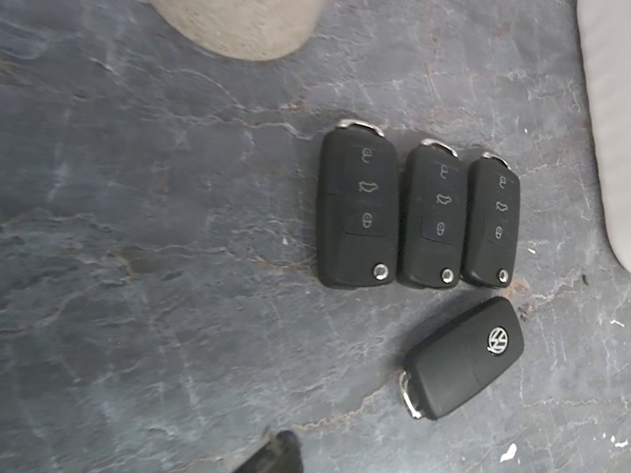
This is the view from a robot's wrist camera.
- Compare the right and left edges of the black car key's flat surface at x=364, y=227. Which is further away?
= right
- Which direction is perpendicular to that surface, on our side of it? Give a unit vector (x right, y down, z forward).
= x=0.25, y=-0.09, z=-0.96
